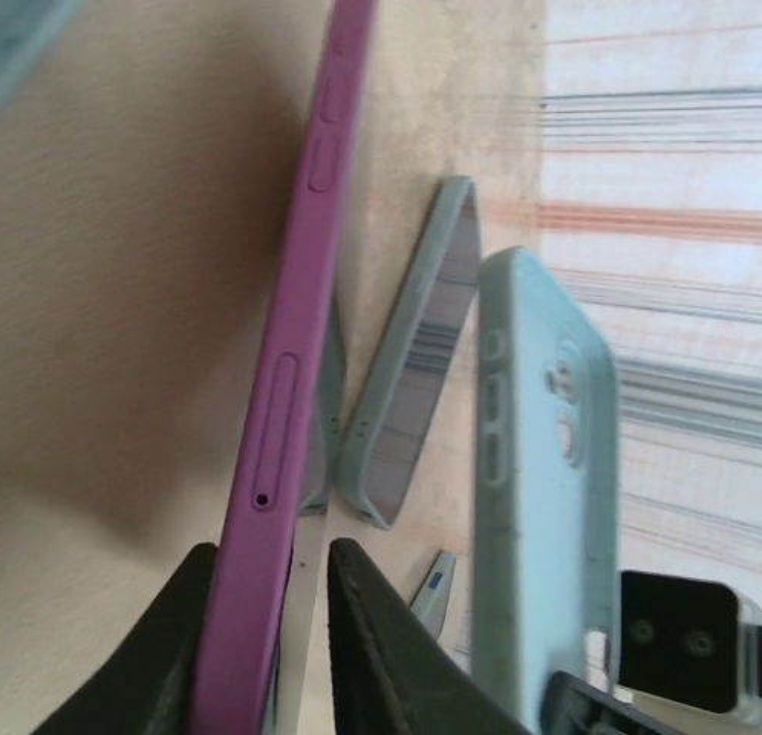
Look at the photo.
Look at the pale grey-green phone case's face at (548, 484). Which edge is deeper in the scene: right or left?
The right edge.
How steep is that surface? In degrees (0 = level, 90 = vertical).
21°.
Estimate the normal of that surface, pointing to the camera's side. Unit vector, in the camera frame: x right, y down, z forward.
(0.86, -0.11, -0.50)
